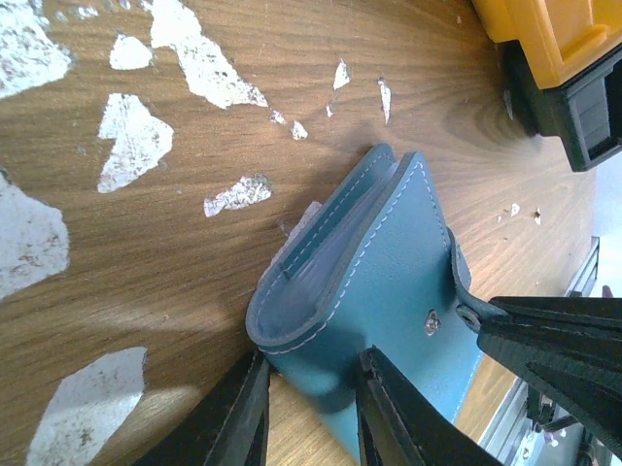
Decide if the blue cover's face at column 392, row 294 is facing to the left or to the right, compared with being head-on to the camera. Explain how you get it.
Normal (right, down, forward): [0.74, 0.05, -0.67]
Result: Right

